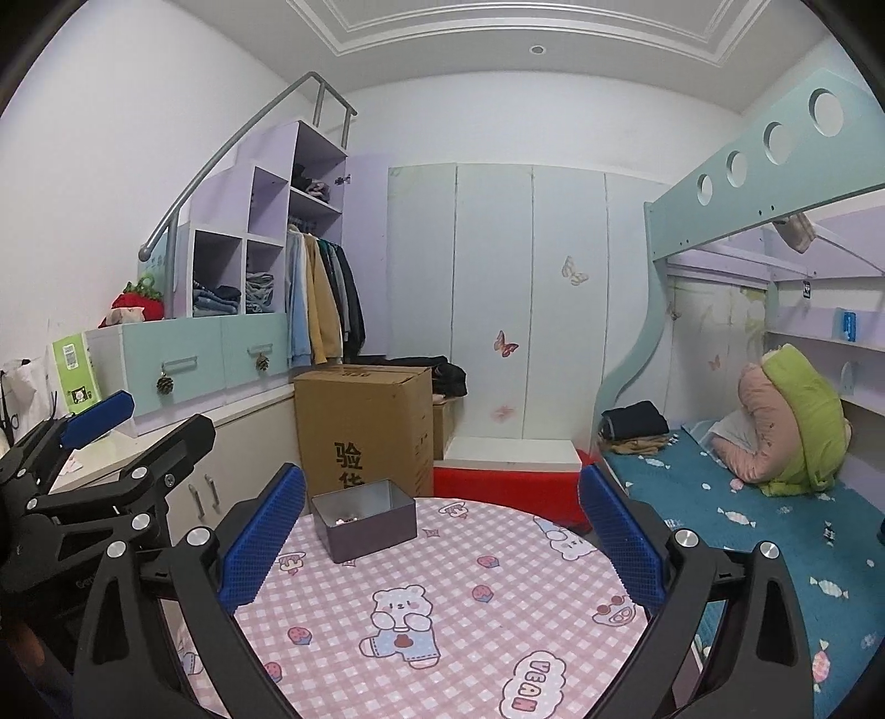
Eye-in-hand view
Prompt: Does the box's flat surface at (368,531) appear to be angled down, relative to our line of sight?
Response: yes

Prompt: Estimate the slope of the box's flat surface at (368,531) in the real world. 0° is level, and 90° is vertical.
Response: 88°

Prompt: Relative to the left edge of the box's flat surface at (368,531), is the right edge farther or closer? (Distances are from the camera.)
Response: farther

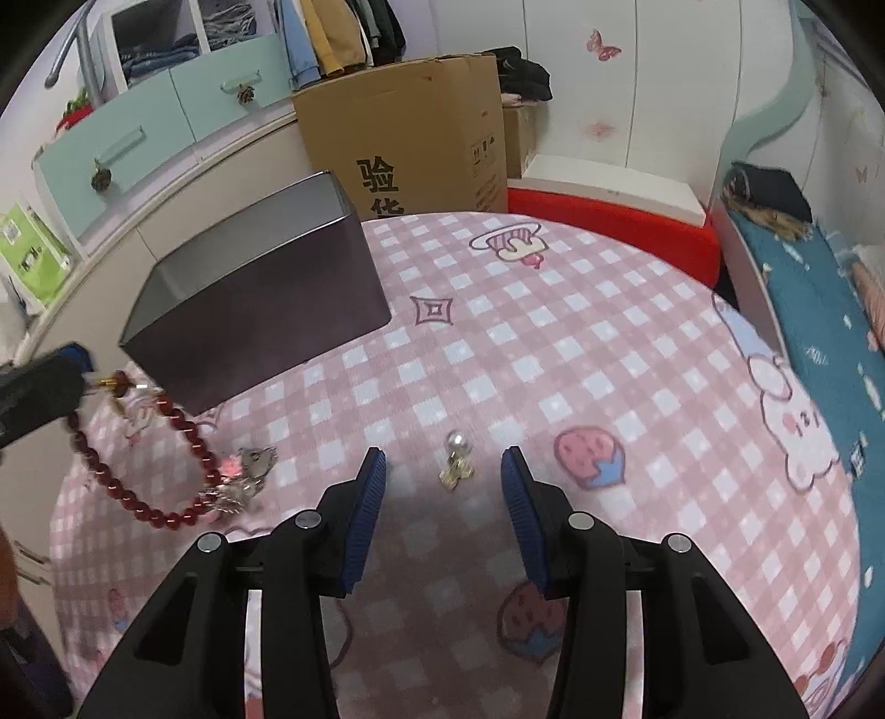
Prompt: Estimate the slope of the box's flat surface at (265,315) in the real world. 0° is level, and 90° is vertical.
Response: 90°

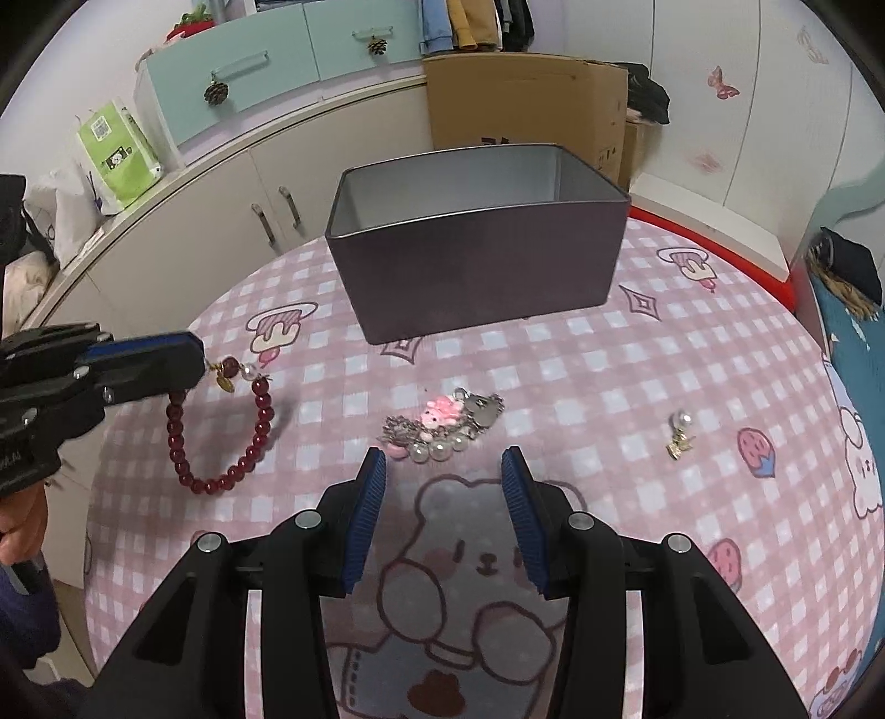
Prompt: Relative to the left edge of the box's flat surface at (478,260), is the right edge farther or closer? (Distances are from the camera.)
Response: farther

